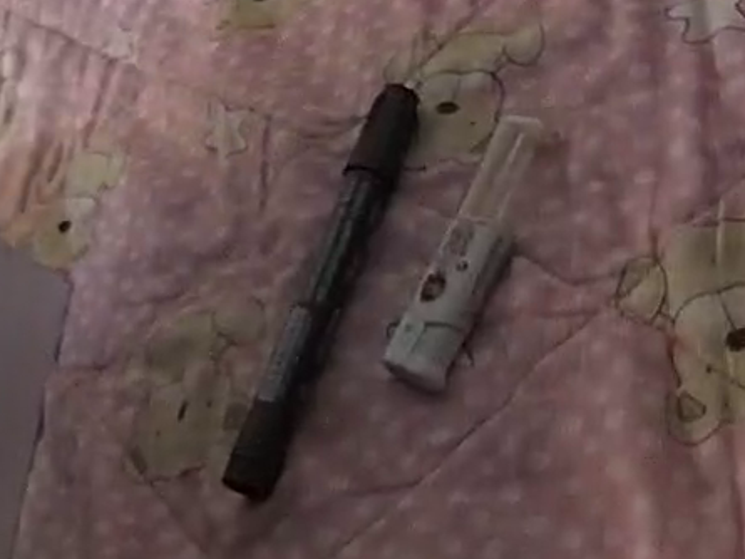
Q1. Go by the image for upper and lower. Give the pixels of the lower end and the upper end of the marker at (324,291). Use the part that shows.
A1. (239,495) and (406,87)

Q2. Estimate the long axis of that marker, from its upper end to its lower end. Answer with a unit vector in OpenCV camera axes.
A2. [-0.34, 0.85, -0.41]

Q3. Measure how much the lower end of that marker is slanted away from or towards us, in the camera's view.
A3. 23 deg towards us

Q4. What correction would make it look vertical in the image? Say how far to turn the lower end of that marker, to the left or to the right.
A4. turn it 22 deg to the right

